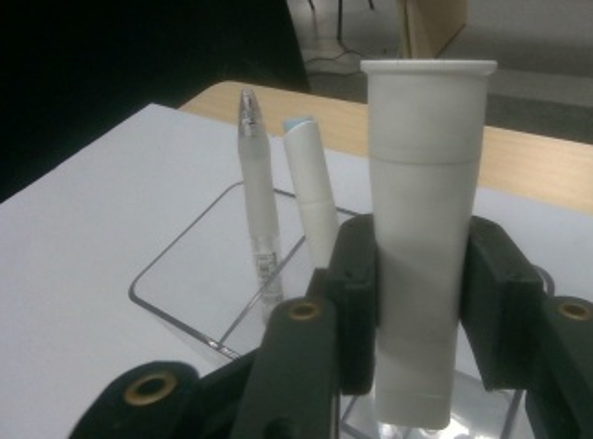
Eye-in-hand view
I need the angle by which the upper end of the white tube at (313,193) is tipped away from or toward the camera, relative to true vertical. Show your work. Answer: Ends: upper (299,118); lower (328,266)
Axis, lower to upper (right, down, forward): [-0.20, -0.95, -0.24]
Up: [-0.30, -0.67, -0.68]
Result: Away by 29 degrees
